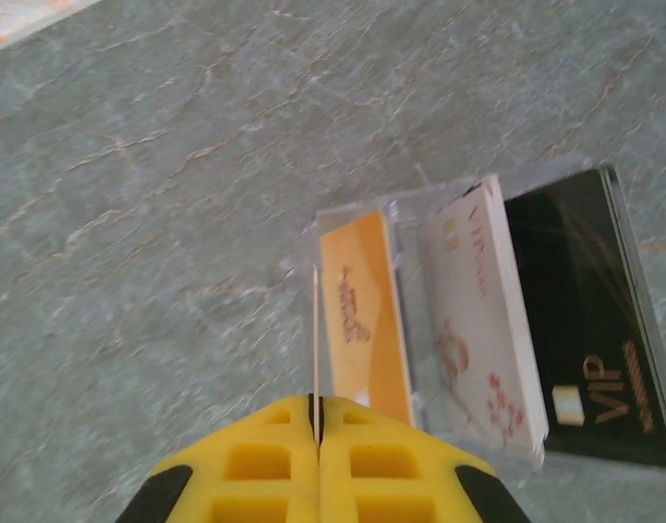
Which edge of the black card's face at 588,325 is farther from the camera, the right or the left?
Left.
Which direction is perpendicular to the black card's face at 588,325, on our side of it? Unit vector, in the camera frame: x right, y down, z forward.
[-0.81, -0.03, -0.58]
